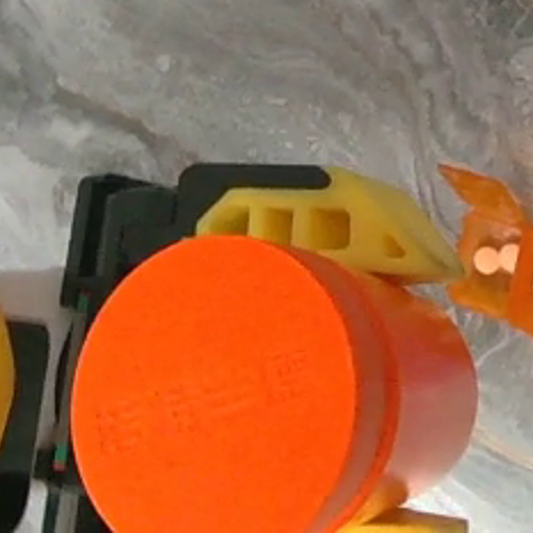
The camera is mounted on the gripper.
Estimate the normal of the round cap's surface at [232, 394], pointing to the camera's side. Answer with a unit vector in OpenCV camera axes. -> x=-0.30, y=-0.11, z=-0.95
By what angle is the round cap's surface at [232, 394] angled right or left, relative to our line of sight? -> 19° left
